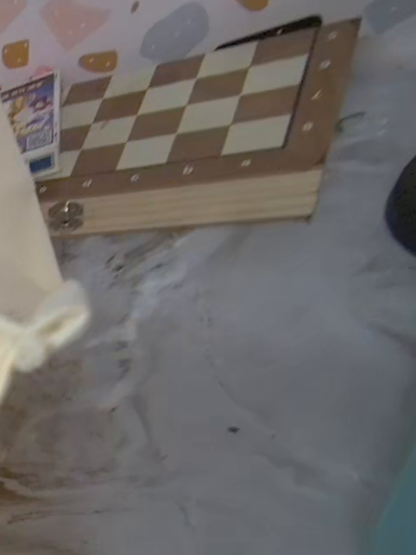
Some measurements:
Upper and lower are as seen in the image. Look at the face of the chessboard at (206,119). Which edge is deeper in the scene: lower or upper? upper
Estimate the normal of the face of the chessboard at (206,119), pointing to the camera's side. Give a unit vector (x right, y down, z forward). (0.03, -0.74, -0.67)
